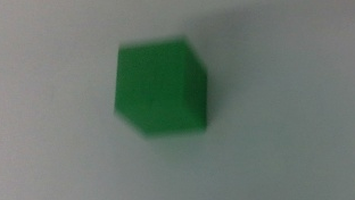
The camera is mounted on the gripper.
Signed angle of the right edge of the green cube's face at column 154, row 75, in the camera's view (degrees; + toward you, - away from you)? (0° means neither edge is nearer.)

22

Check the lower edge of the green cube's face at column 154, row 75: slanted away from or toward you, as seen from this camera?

toward me

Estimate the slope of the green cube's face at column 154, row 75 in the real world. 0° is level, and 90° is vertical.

5 deg

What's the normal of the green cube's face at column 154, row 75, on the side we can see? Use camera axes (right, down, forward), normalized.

x=-0.32, y=-0.31, z=-0.89

